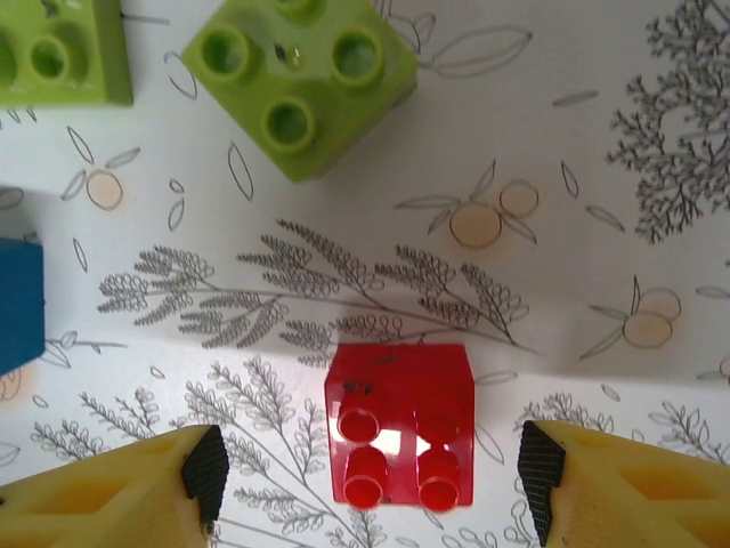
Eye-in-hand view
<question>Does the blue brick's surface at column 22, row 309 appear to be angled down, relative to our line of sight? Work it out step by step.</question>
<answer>Normal (right, down, forward): (0.98, 0.18, -0.09)
Result: Yes</answer>
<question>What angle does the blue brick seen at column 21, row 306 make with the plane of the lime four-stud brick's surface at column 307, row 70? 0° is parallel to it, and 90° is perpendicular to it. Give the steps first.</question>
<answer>Ends: upper column 19, row 239; lower column 23, row 373
Axis, lower to upper (right, down, forward): (0.15, -0.96, -0.23)
Other normal: (-0.09, 0.29, -0.95)
Result: 4 deg</answer>
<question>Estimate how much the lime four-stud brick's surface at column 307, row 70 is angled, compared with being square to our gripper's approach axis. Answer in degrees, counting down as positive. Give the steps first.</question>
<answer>Normal (right, down, forward): (-0.09, 0.29, -0.95)
Fingers: (0.00, -0.42, 0.91)
Result: -8</answer>
